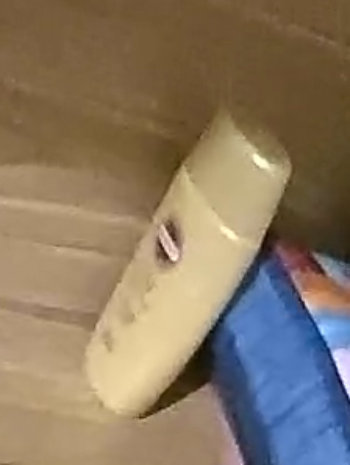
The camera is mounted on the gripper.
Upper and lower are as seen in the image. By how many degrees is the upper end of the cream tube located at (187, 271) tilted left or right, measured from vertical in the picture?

29 degrees right.

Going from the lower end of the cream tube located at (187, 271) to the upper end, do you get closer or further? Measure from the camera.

Closer.

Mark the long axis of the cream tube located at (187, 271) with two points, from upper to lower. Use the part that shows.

(259, 128) and (103, 409)

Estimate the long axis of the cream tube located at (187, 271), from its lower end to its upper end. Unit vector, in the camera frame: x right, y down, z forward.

[0.45, -0.79, -0.41]

